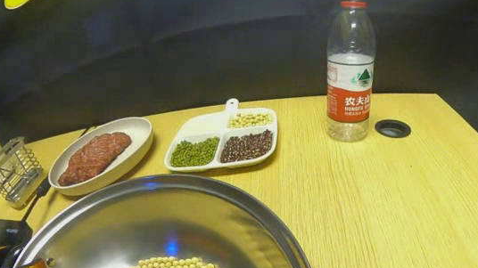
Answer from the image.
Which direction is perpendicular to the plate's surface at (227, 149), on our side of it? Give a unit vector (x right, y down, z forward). [-0.19, -0.83, -0.52]
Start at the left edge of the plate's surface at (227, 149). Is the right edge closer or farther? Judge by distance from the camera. Closer.
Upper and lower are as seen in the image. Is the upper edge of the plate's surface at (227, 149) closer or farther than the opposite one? Farther.
